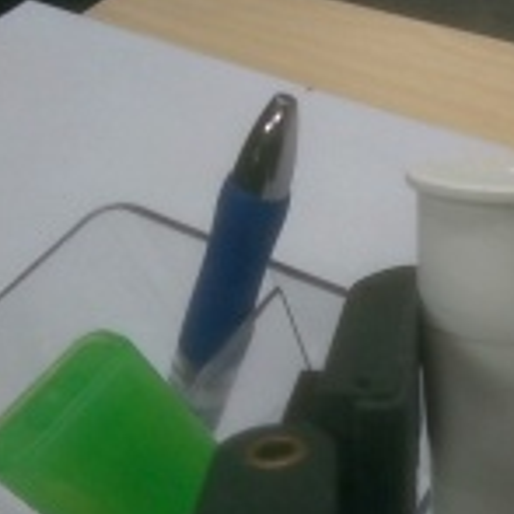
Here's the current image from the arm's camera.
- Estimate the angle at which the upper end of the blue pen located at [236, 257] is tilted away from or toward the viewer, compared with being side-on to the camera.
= toward by 35 deg
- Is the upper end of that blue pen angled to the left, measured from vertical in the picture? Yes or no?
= no
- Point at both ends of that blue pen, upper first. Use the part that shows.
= [284, 94] and [188, 423]
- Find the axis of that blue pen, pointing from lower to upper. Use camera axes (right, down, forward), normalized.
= [0.24, -0.80, -0.54]
